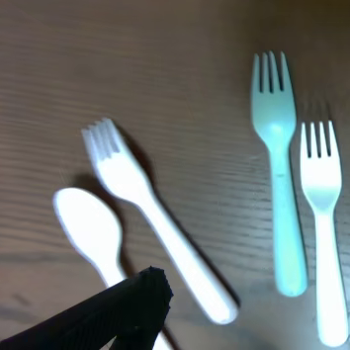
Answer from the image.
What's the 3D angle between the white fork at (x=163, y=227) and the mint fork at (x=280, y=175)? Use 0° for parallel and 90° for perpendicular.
25 degrees
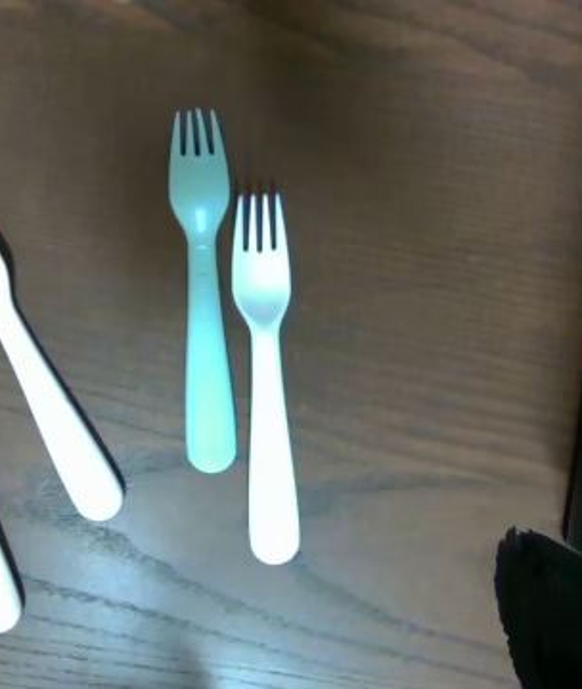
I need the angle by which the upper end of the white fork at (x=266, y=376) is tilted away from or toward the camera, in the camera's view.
6 degrees toward the camera
